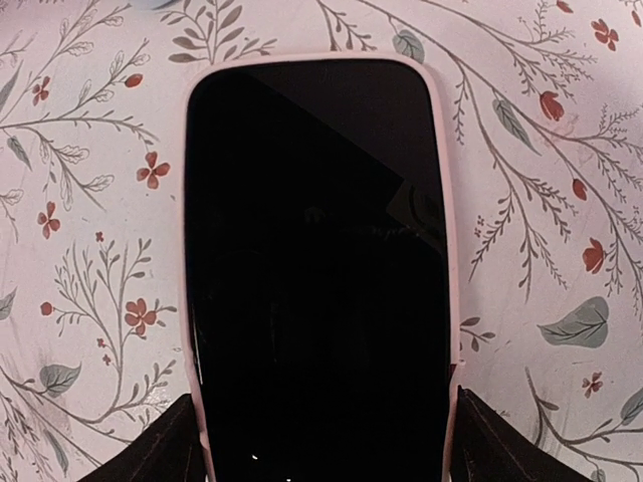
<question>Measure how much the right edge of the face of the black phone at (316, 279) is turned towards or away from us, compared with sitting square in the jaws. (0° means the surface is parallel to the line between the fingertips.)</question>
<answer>0°</answer>
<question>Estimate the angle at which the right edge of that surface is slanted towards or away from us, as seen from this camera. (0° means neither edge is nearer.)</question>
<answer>towards by 1°</answer>
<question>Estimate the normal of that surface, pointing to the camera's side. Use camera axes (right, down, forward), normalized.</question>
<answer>x=-0.01, y=-0.06, z=-1.00</answer>
